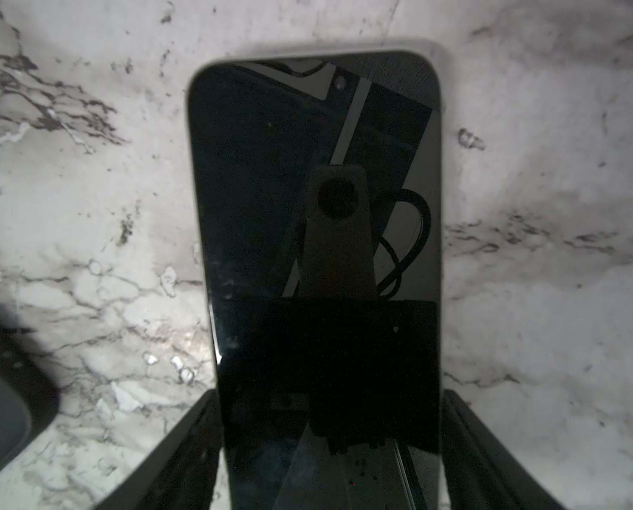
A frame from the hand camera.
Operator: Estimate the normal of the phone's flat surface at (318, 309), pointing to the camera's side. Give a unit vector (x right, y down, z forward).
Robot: [-0.10, 0.13, -0.99]
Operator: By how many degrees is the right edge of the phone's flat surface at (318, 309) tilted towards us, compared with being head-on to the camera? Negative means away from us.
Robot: 5
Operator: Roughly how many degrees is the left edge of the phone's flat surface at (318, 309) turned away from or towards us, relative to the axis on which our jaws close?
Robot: 3 deg away from us
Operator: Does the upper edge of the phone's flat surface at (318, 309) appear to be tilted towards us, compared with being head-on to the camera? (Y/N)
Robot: Y
